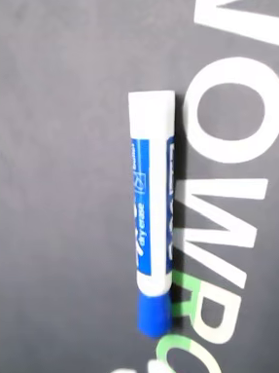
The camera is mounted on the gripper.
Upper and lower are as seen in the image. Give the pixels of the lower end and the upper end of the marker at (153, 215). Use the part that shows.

(155, 337) and (151, 91)

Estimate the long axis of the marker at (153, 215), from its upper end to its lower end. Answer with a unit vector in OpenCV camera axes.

[0.03, 0.96, 0.27]

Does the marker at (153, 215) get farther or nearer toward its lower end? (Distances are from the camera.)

Farther.

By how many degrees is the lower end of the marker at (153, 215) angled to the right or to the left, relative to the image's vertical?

1 degree to the right.

